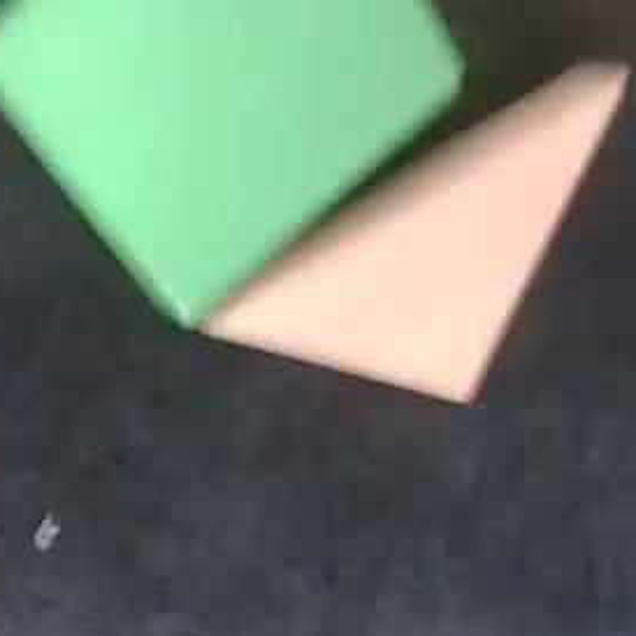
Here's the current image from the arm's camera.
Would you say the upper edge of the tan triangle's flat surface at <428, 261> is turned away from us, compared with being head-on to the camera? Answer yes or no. No
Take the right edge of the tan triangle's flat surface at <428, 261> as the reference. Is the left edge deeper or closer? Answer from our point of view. Closer
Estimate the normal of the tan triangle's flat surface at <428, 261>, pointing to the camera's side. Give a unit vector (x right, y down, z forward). x=0.49, y=0.25, z=-0.84
